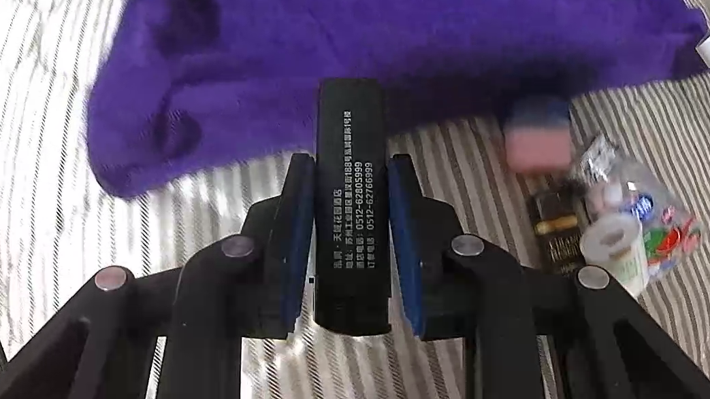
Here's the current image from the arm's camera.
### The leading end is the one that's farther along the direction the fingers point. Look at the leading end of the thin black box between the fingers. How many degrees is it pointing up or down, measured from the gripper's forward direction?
44° up

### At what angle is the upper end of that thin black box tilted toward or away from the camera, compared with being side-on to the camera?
11° away from the camera

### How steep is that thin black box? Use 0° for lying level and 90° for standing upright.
4°

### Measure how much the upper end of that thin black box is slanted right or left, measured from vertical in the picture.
2° left

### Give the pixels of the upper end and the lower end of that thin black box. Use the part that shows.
(348, 78) and (356, 336)

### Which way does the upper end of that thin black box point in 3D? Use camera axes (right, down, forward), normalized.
x=-0.03, y=-0.98, z=0.19

